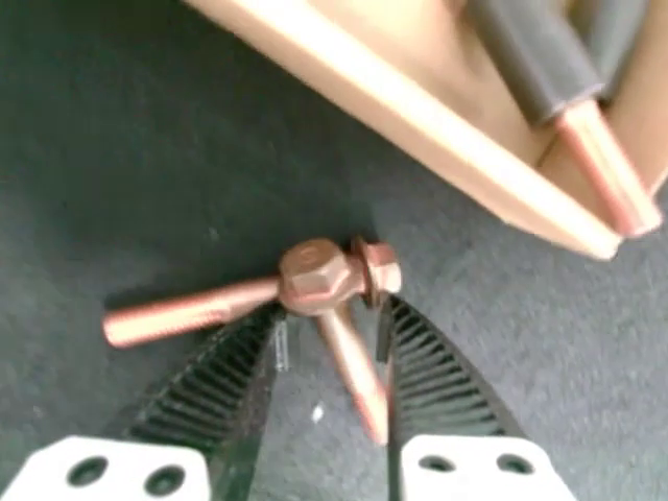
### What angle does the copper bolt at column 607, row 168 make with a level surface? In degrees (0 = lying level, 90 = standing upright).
17°

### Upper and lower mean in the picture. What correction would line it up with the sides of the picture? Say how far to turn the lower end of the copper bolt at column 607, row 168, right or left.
turn it 30° left

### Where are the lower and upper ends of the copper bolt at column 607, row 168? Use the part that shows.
column 644, row 233 and column 571, row 105

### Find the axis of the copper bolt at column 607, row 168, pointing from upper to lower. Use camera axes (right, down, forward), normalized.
[0.52, 0.86, 0.04]

